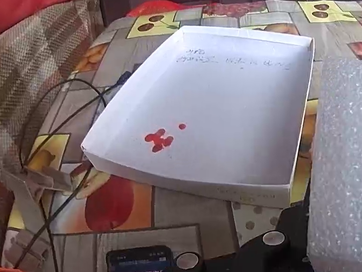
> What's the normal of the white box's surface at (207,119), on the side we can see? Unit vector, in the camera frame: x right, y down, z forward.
[-0.22, -0.70, -0.68]
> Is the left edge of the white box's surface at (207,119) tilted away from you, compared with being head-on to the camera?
Yes.
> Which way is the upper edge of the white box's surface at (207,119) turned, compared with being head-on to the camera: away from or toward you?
Away.
